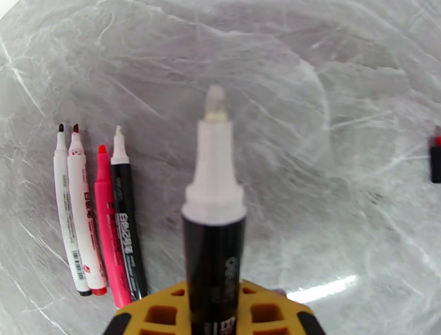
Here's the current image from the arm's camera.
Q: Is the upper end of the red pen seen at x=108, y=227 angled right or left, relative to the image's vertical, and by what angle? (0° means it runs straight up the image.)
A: left by 8 degrees
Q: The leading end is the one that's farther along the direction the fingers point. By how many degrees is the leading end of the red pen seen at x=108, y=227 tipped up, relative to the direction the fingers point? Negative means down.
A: 59
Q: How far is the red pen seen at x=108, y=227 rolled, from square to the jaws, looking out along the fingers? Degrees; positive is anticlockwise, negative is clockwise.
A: 7
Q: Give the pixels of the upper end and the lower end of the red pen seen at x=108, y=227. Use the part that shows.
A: x=101, y=145 and x=124, y=307
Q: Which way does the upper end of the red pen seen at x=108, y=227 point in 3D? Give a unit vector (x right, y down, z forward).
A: x=-0.10, y=-0.99, z=0.08
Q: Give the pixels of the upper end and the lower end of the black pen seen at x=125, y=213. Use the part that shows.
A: x=118, y=125 and x=141, y=299
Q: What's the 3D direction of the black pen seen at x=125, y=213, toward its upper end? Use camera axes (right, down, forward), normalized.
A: x=-0.11, y=-0.99, z=0.08
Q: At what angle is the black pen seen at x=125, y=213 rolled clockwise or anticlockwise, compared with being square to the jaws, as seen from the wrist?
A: anticlockwise by 8 degrees
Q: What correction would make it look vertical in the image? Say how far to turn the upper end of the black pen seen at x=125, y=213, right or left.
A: turn it right by 7 degrees
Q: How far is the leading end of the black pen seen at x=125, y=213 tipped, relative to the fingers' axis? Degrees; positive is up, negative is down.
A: 59
